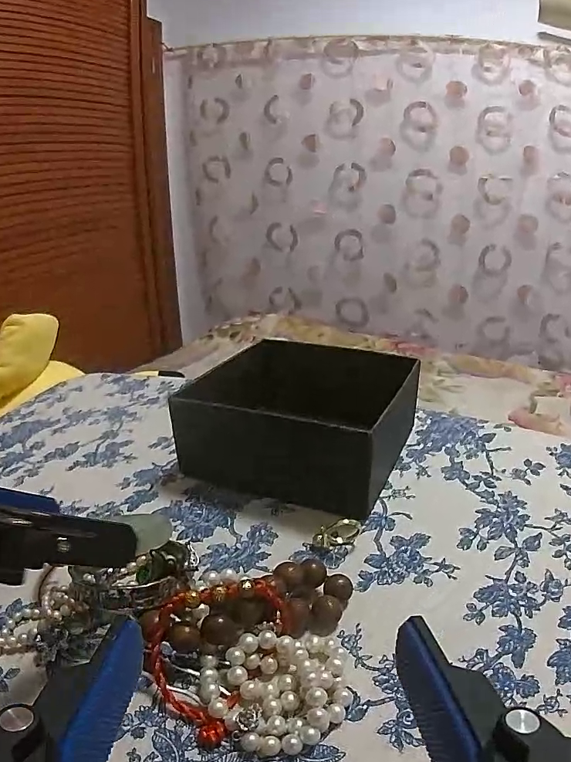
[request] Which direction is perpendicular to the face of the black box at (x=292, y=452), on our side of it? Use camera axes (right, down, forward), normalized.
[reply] (-0.42, 0.36, -0.83)
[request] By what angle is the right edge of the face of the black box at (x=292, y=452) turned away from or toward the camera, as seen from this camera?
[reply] 28 degrees toward.
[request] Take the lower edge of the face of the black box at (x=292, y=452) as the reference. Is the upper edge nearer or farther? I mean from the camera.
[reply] Nearer.
